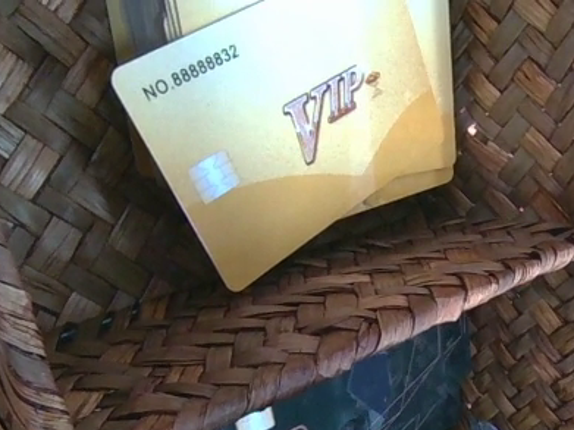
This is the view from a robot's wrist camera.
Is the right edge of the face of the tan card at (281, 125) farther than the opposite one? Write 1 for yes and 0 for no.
1

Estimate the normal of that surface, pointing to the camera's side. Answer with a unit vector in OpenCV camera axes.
(0.56, 0.05, -0.83)

